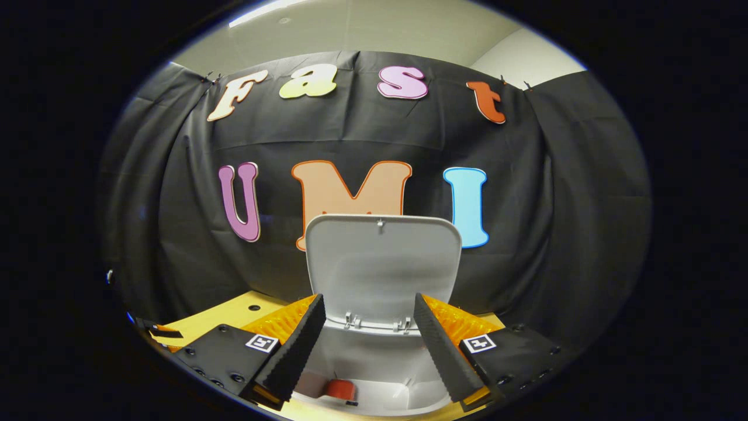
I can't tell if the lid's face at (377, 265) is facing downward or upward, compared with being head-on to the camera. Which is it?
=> Down
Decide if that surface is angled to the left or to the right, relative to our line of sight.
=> Left
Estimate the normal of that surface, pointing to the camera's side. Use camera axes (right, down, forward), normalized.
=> (-0.20, 0.18, -0.96)
